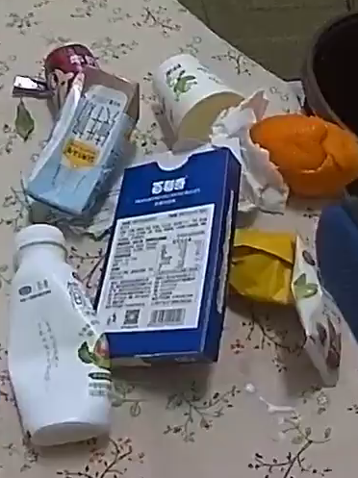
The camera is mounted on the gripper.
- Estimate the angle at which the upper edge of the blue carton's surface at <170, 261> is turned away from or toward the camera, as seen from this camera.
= away by 31 degrees
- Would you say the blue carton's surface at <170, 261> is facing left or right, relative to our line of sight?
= left
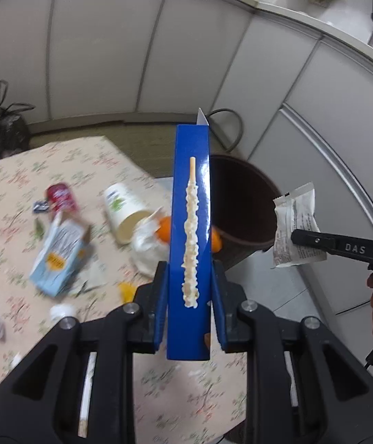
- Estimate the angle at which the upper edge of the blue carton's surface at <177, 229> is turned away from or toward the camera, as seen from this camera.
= away by 17 degrees
